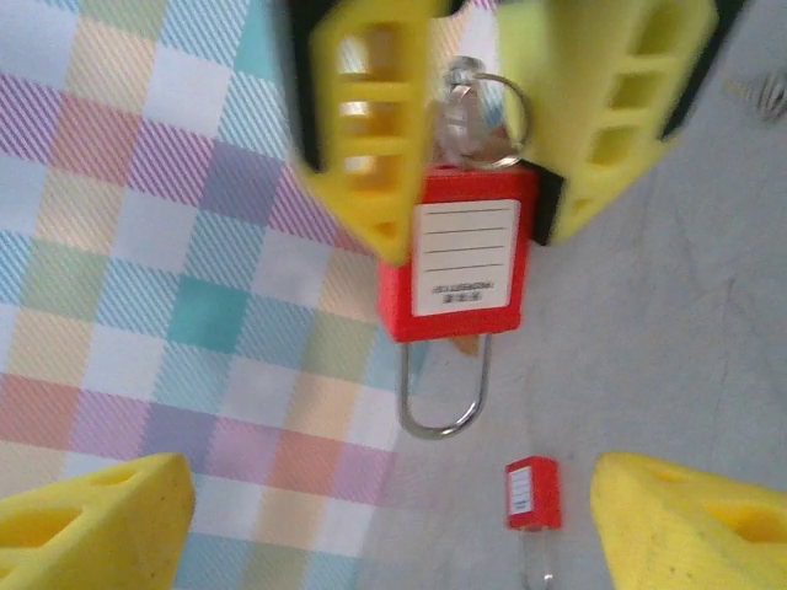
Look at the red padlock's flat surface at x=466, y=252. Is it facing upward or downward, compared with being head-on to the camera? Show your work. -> Normal (right, down, forward): (0.20, 0.44, -0.87)
Result: down
